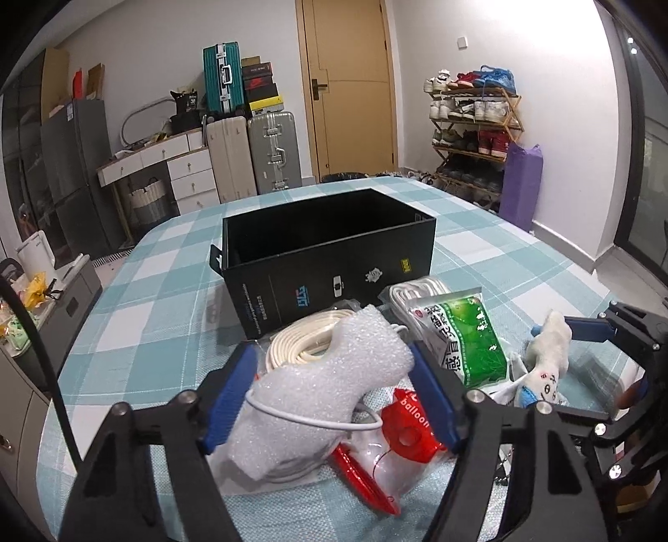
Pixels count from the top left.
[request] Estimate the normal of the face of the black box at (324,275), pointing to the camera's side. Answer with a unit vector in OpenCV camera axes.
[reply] [0.34, 0.47, -0.81]
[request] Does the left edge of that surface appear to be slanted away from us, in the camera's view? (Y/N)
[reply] N
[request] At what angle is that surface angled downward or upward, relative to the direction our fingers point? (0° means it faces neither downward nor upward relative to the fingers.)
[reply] 16° down
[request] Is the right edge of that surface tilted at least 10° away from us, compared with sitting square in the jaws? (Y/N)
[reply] Y
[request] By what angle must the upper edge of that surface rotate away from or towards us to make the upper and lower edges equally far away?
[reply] turn it 31° away from us
